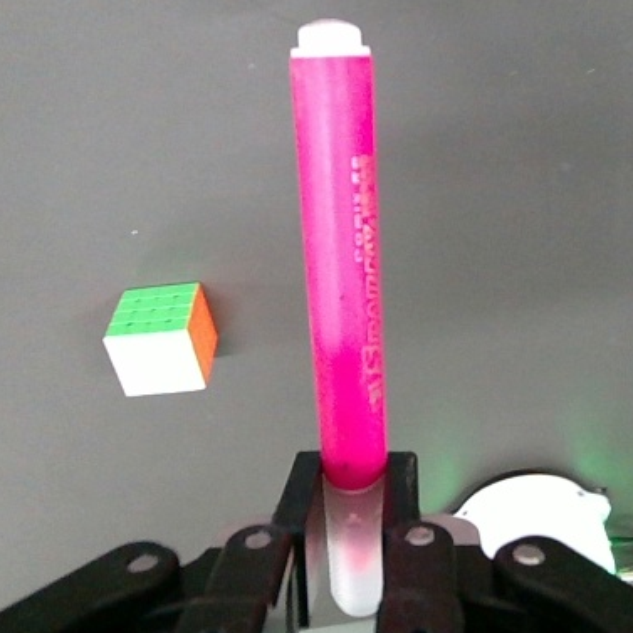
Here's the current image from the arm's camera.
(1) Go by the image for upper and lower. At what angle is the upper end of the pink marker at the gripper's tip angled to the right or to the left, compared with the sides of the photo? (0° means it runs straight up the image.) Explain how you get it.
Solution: Ends: upper (325, 20); lower (358, 489)
Result: 4° left.
